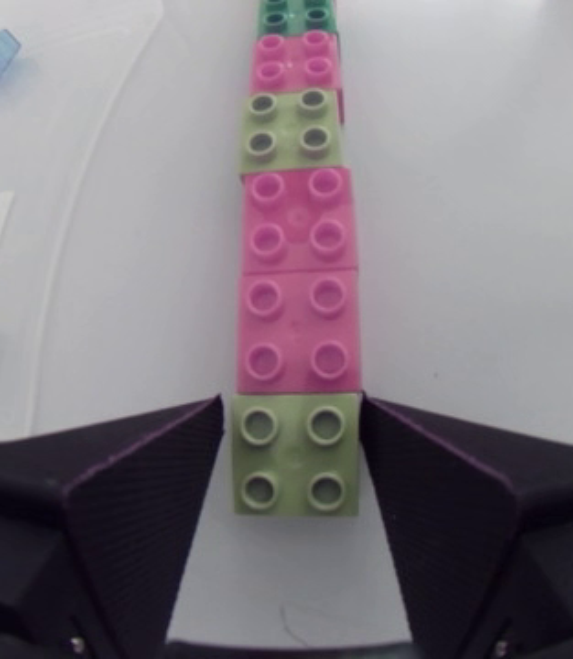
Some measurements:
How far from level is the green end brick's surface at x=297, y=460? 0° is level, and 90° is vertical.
4°
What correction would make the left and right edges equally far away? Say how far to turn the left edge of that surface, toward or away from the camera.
turn it 7° toward the camera
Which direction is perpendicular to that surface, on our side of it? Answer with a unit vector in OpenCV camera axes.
(-0.14, -0.12, -0.98)
